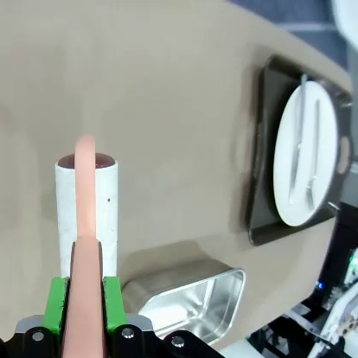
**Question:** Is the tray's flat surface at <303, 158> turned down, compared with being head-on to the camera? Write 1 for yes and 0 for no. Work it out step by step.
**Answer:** Normal (right, down, forward): [0.64, 0.22, -0.74]
Result: 1

